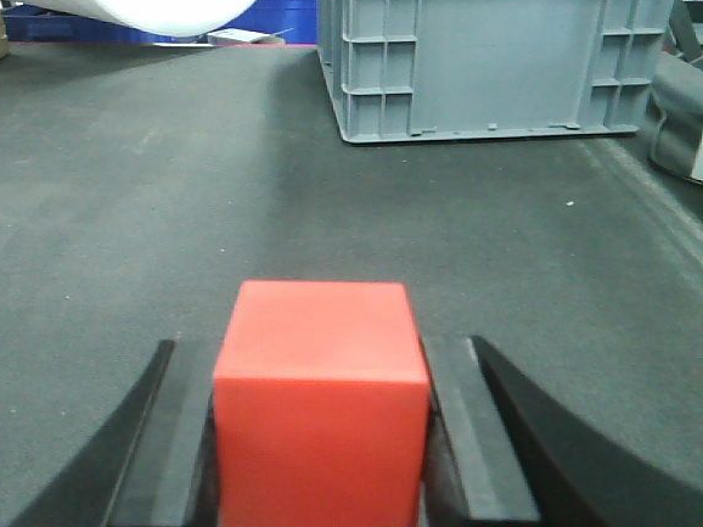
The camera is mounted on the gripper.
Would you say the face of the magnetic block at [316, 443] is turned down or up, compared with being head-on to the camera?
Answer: Down.
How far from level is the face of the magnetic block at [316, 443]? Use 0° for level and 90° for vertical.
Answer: 86°.
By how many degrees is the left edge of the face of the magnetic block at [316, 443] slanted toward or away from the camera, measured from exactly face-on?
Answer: Toward the camera by 2°.
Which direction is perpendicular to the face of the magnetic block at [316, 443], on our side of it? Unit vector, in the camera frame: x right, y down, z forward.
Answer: x=0.08, y=0.48, z=-0.87
